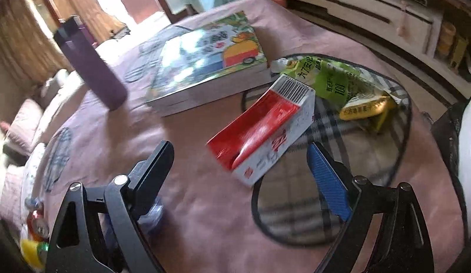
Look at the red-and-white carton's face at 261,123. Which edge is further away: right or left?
The left edge
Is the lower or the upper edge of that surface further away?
The upper edge
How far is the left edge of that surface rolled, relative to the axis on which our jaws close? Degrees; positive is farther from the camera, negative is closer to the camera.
22
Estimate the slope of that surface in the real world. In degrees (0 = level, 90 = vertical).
6°
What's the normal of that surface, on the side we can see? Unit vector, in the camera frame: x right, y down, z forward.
[-0.38, -0.51, -0.77]
